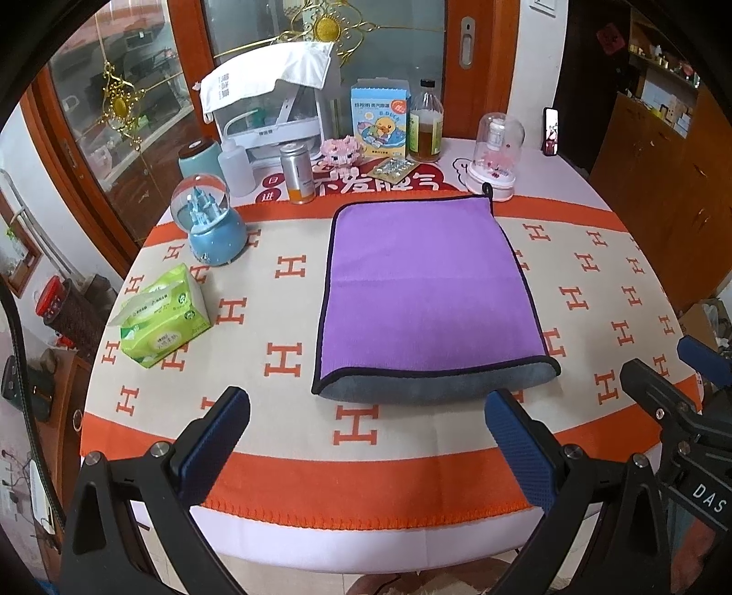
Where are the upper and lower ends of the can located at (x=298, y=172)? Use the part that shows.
(x=292, y=142) and (x=304, y=203)

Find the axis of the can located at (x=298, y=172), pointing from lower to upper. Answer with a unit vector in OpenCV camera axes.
[-0.04, -0.67, -0.74]

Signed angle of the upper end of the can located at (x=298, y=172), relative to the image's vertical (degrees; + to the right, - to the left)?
-11

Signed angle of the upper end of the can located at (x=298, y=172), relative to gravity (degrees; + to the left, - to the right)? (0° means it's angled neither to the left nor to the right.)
-2

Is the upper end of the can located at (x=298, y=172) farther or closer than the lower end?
closer

